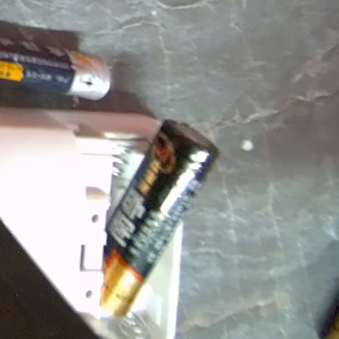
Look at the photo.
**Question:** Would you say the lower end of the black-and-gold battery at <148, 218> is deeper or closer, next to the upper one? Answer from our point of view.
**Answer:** Deeper.

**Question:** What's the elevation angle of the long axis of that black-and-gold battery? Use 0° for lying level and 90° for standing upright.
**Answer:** 9 degrees.

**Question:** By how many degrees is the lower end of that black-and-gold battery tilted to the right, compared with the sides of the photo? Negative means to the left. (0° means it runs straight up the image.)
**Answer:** -25

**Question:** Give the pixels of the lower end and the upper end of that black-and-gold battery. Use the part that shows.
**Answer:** <104, 312> and <191, 127>

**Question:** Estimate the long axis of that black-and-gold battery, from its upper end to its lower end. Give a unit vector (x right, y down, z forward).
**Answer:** x=-0.46, y=0.86, z=0.23

